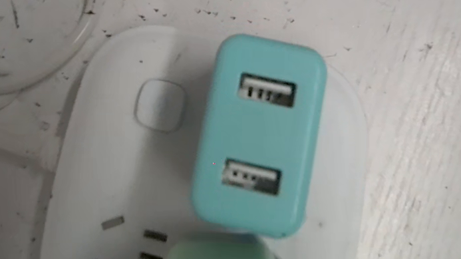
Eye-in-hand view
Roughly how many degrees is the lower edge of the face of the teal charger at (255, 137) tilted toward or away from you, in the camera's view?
1° away
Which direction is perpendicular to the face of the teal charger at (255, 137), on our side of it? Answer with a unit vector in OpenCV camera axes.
(-0.03, 0.00, -1.00)
